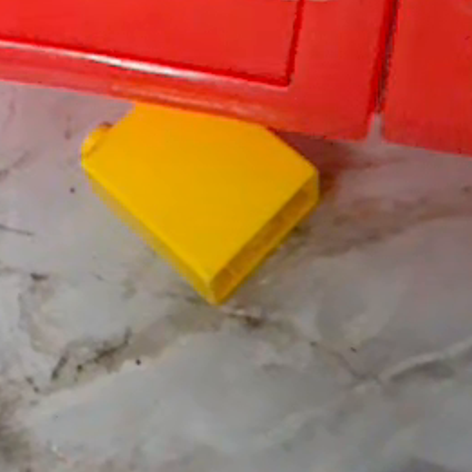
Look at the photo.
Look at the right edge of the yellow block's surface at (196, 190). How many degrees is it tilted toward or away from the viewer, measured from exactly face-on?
Toward by 8°
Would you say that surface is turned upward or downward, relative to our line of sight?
Up
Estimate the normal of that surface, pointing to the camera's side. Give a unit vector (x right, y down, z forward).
[-0.09, -0.34, -0.94]
